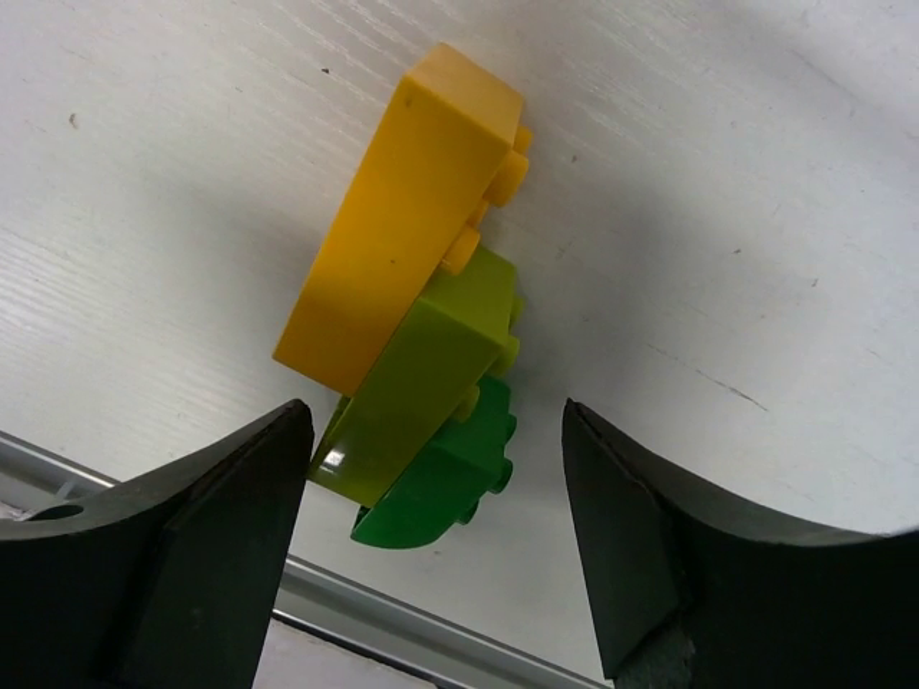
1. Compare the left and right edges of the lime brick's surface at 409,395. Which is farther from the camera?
the left edge
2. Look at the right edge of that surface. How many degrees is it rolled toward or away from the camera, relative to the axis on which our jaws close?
toward the camera by 5 degrees
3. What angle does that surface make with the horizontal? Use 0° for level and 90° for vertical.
3 degrees
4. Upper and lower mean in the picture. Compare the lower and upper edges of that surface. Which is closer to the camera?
the upper edge
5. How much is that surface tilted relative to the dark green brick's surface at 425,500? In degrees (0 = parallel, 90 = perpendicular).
0 degrees
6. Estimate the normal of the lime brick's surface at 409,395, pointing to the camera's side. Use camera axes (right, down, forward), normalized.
x=-0.09, y=0.59, z=-0.81
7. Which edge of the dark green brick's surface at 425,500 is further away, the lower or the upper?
the lower edge
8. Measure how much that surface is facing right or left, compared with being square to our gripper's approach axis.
left by 5 degrees
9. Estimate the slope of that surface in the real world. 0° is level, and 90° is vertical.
3 degrees
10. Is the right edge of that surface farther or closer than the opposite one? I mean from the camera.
closer
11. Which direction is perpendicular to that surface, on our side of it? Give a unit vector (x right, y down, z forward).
x=-0.09, y=0.58, z=-0.81
